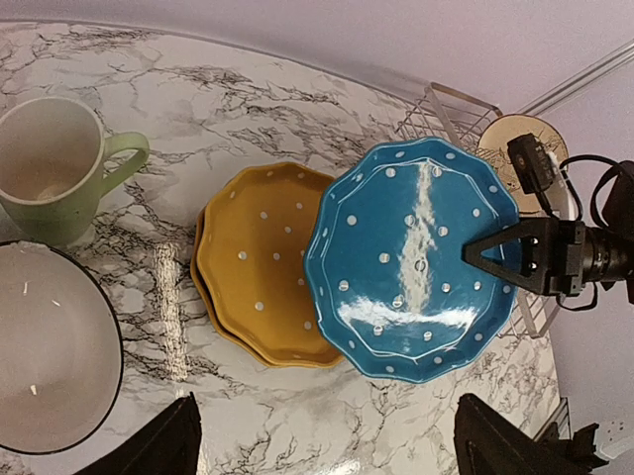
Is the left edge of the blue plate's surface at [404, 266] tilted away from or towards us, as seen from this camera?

towards

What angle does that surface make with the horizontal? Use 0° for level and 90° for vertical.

33 degrees

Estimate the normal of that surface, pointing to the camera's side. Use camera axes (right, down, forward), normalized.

[0.17, 0.05, -0.98]

